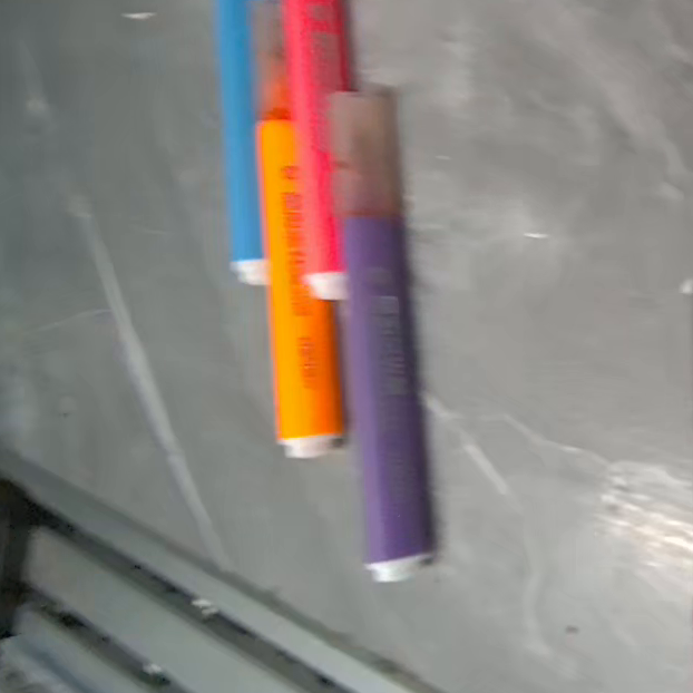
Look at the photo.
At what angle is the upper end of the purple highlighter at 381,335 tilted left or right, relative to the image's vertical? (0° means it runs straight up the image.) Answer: Left by 5 degrees.
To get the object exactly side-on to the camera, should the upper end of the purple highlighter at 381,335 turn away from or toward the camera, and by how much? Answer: Turn it toward the camera by 9 degrees.
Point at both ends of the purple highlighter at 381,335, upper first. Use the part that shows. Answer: 360,86 and 403,580
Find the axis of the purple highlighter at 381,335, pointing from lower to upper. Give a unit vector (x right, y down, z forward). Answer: [-0.08, -0.99, 0.13]
